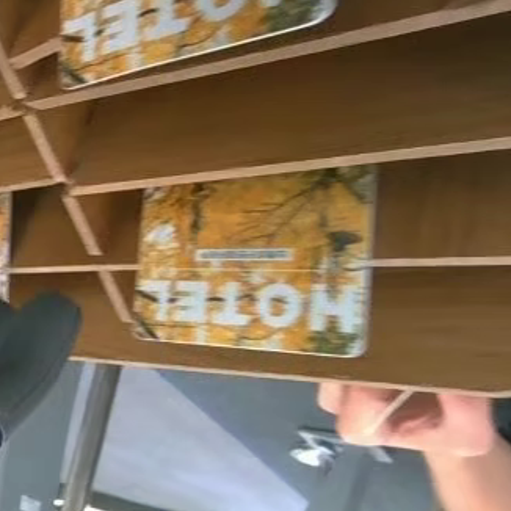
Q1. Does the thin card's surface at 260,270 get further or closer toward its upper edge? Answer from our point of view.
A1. Further.

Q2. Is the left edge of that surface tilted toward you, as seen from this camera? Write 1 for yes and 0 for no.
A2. 0

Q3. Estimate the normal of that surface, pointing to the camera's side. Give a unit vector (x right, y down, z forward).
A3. x=-0.34, y=-0.20, z=-0.92

